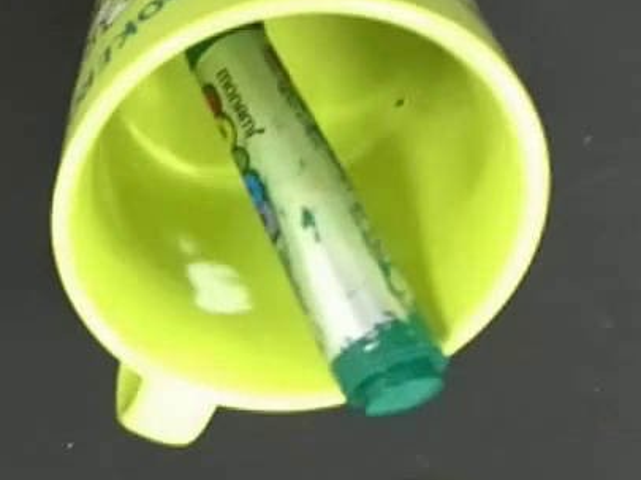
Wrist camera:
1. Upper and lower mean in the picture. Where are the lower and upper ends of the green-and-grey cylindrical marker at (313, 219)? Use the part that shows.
(404, 410) and (224, 31)
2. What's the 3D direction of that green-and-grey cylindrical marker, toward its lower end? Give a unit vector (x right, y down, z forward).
[0.38, 0.81, -0.44]
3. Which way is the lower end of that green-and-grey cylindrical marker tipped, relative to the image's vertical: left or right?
right
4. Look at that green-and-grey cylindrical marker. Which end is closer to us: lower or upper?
lower
